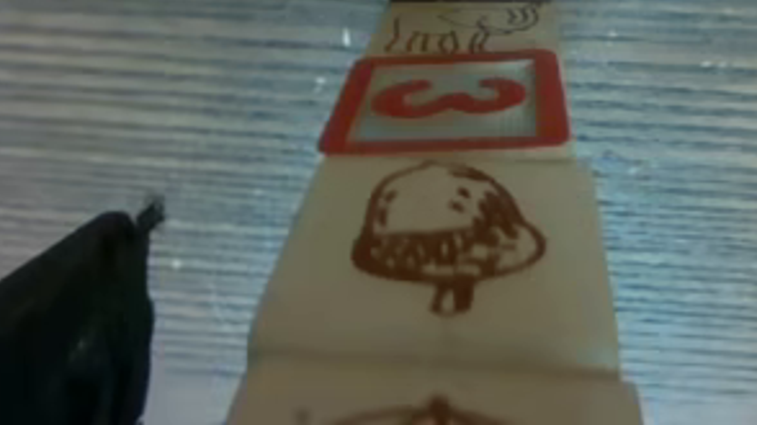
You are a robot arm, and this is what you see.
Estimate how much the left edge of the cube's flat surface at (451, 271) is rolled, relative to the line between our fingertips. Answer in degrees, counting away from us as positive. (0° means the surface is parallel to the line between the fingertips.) 2
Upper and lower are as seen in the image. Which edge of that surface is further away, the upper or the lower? upper
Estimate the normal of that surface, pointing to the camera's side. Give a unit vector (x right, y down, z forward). (-0.09, -0.83, -0.55)
